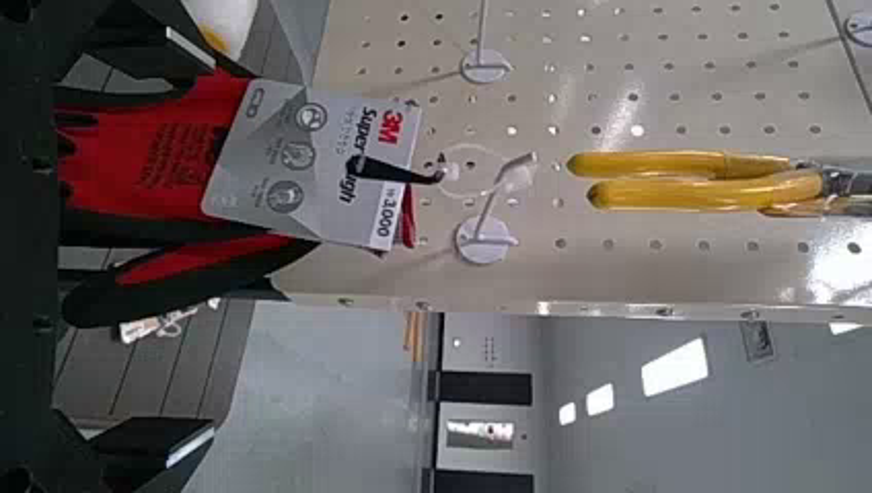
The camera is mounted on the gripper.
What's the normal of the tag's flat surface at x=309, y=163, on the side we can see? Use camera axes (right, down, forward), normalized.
[0.09, -0.31, -0.95]

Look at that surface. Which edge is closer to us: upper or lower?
Lower

